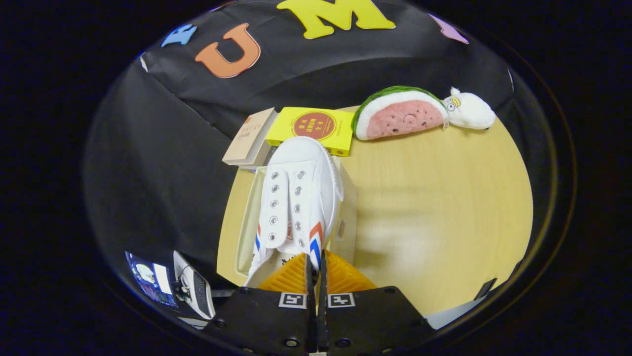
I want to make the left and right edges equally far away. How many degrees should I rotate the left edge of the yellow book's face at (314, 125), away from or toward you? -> Turn it toward me by 5 deg
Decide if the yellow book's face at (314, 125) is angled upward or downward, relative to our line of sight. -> Upward
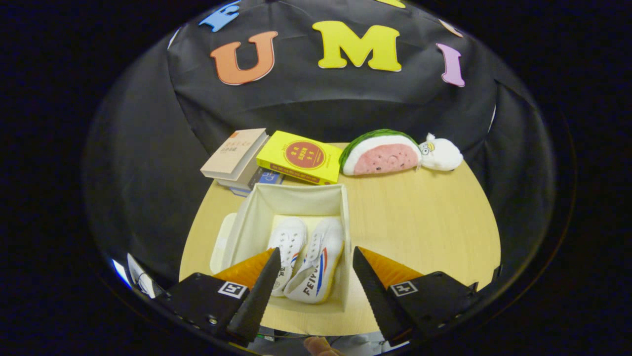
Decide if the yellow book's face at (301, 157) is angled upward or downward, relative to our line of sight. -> Upward
